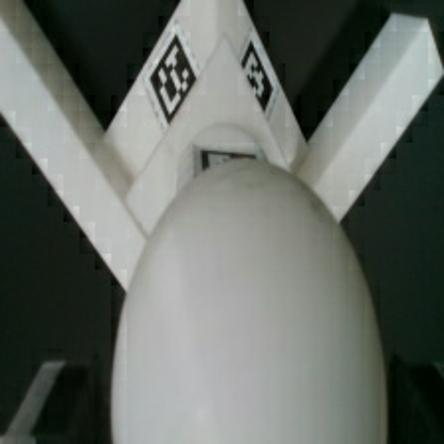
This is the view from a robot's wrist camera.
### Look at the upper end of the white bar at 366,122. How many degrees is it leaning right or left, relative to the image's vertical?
Right by 33 degrees

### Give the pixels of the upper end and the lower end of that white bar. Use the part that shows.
429,25 and 312,203

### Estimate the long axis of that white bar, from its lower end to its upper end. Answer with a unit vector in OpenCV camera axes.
x=0.73, y=-0.66, z=-0.15

